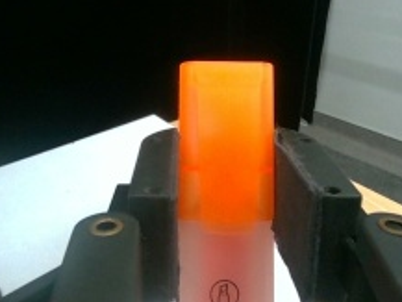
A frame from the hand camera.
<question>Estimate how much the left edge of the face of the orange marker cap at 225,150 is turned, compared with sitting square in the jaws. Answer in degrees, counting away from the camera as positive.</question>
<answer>0</answer>
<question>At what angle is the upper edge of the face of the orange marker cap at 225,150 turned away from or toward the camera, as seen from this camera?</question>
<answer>Away by 1°</answer>
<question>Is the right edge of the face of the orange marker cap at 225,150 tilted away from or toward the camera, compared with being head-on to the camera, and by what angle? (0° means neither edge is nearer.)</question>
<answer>Away by 6°</answer>
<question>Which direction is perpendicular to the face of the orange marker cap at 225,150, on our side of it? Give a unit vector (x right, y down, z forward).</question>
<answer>[0.04, -0.02, -1.00]</answer>
